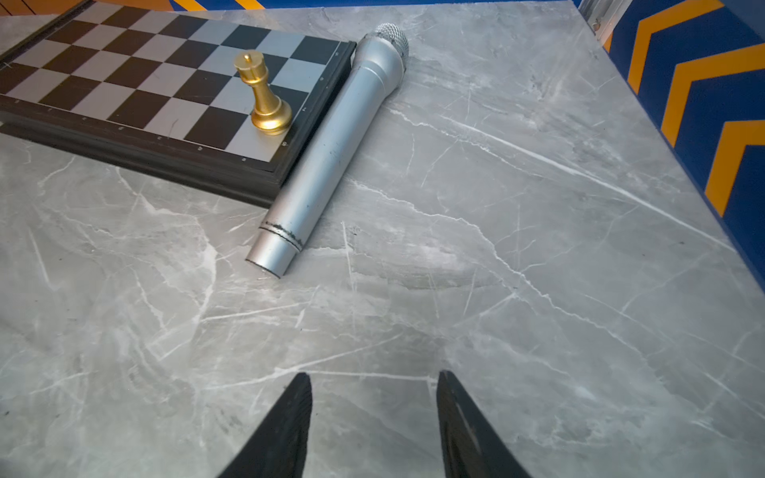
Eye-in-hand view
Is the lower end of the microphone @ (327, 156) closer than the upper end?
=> Yep
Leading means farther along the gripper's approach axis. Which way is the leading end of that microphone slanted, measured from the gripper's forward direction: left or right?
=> Right
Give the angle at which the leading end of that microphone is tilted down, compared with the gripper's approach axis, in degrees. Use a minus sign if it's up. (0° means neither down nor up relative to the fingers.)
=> -40
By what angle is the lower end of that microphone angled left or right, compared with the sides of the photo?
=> Left by 30°
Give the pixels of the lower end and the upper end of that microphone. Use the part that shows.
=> (261, 268) and (400, 29)
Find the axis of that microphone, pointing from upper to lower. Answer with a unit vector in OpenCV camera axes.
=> (-0.38, 0.85, -0.36)
